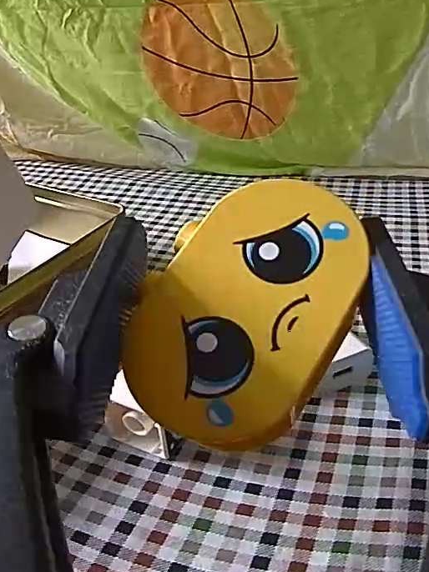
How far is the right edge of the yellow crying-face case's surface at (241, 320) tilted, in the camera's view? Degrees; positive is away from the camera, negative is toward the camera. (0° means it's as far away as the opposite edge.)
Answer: -5
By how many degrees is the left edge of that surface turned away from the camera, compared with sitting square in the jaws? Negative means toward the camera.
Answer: 4
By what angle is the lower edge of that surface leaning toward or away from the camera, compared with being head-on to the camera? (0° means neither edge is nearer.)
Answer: Toward by 16°.
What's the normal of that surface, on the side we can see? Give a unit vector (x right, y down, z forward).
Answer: [-0.12, -0.34, -0.93]
